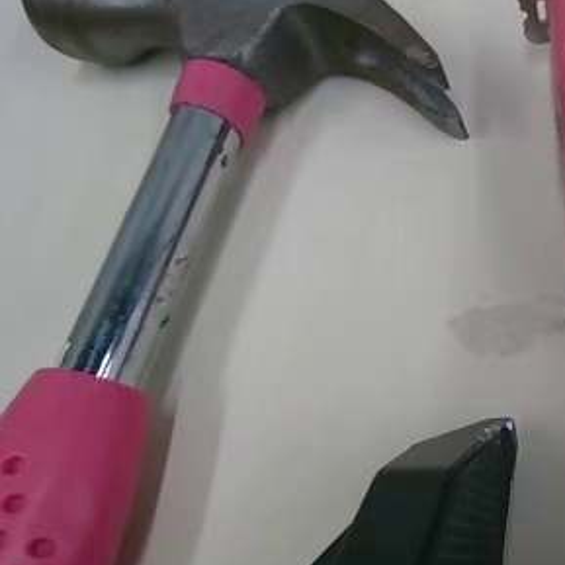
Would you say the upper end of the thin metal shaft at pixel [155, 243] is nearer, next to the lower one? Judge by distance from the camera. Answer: no
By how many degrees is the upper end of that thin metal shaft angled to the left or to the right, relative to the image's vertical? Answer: right by 22 degrees
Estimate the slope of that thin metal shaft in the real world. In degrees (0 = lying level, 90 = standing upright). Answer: 5 degrees
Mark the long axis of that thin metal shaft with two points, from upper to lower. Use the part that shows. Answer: [209, 112] and [100, 378]
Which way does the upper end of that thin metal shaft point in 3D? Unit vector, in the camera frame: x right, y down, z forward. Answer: (0.30, -0.90, 0.31)
